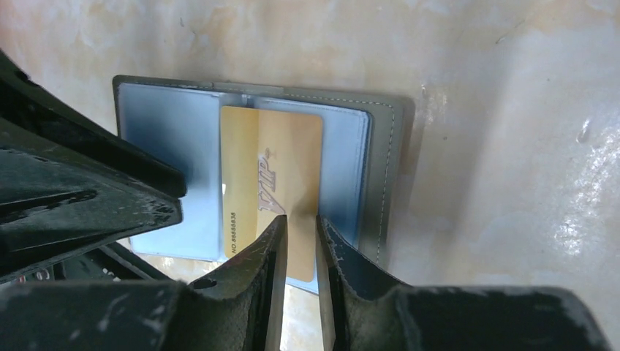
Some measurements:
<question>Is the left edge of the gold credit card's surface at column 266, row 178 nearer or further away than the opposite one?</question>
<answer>Further away.</answer>
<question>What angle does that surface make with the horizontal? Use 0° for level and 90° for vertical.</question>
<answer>8°.</answer>
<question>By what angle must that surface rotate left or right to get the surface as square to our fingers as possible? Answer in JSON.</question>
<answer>{"turn": "right", "degrees": 26}</answer>
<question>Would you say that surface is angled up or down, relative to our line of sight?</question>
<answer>Down.</answer>
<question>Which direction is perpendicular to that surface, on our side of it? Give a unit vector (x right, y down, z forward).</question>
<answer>(-0.37, 0.25, -0.89)</answer>
